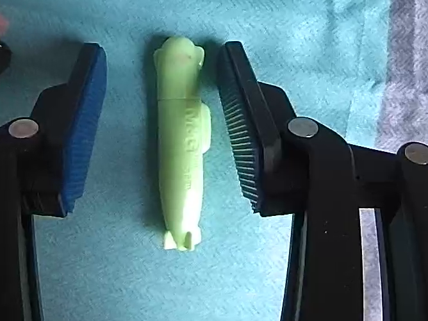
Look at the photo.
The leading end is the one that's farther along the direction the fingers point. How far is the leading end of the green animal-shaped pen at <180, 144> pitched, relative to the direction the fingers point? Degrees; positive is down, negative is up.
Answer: -51
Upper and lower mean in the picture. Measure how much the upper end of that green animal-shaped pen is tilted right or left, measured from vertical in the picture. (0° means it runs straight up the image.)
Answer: 1° left.
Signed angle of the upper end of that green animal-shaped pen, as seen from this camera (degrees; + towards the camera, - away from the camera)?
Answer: 5
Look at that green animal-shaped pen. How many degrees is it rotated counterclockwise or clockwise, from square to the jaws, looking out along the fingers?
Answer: 2° counterclockwise.
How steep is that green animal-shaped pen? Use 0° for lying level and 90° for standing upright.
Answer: 2°.
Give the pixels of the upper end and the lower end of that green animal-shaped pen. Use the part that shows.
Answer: <177, 36> and <182, 250>
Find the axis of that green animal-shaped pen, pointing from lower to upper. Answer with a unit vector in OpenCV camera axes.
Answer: [-0.04, -0.99, -0.12]
